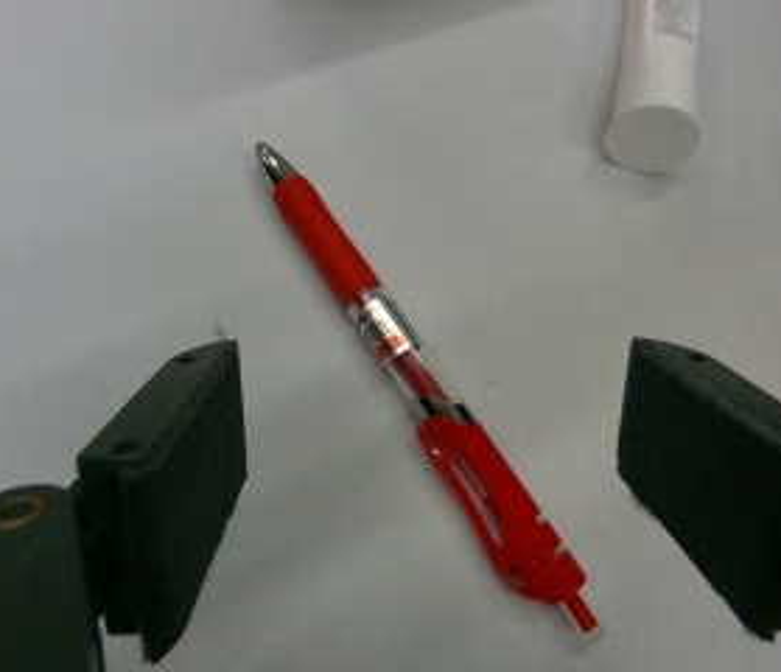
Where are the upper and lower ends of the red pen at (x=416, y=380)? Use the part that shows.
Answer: (x=260, y=143) and (x=585, y=637)
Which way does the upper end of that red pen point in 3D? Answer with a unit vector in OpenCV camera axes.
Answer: (-0.53, -0.81, 0.25)
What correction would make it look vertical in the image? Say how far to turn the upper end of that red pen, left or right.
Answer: Turn it right by 33 degrees
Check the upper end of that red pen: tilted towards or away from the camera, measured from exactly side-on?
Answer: Away
